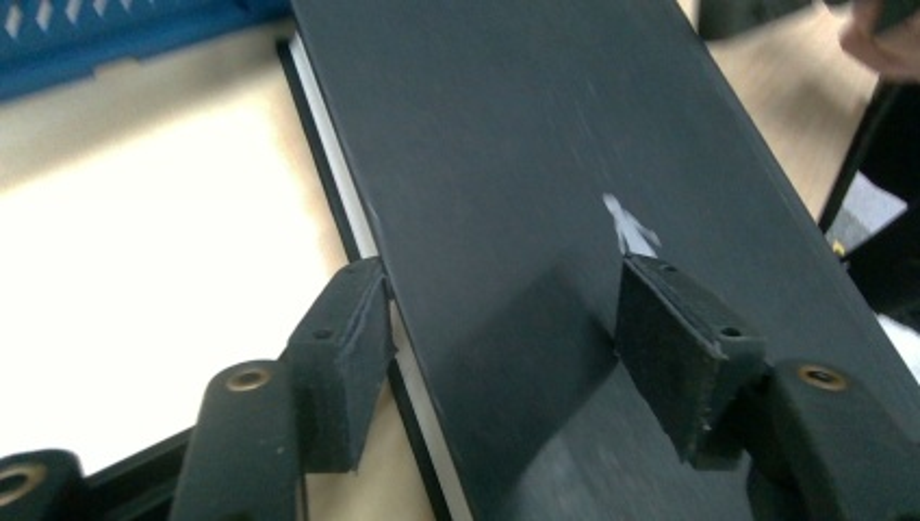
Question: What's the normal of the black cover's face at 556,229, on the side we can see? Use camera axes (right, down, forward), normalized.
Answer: (0.25, -0.37, -0.89)

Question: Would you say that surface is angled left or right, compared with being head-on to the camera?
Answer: right

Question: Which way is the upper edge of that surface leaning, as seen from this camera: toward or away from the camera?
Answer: away

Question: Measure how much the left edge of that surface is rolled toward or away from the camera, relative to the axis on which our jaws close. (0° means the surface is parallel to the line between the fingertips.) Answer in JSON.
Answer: {"direction": "toward", "degrees": 15}

